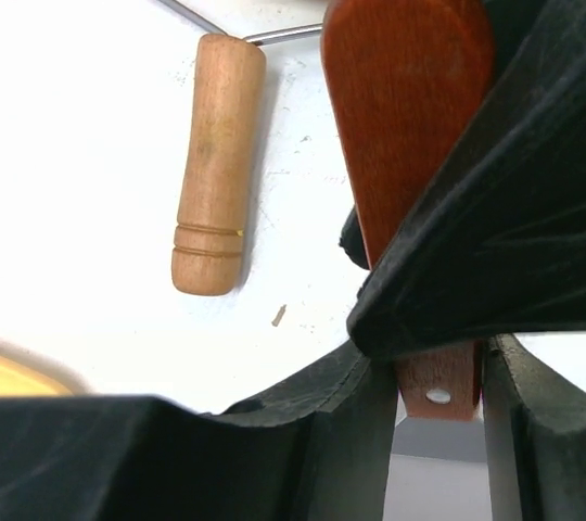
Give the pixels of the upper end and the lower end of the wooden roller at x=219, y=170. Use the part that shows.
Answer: x=232, y=37 and x=206, y=295
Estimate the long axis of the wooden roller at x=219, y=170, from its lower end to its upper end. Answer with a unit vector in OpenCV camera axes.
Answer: [0.10, -0.99, -0.08]
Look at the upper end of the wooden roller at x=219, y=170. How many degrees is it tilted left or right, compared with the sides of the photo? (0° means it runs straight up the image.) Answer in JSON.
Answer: {"direction": "right", "degrees": 6}
